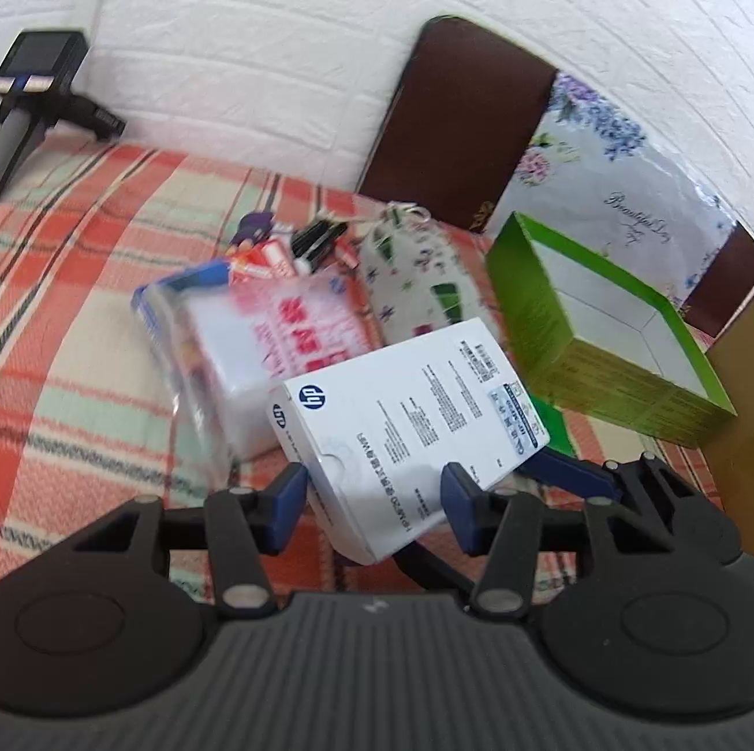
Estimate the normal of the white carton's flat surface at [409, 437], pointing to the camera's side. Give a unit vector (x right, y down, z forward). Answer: x=0.38, y=-0.35, z=-0.86
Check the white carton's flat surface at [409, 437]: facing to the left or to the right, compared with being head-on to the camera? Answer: to the right
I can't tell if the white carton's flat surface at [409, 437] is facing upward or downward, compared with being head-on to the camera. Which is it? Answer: upward
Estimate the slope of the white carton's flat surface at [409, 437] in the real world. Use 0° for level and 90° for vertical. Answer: 20 degrees
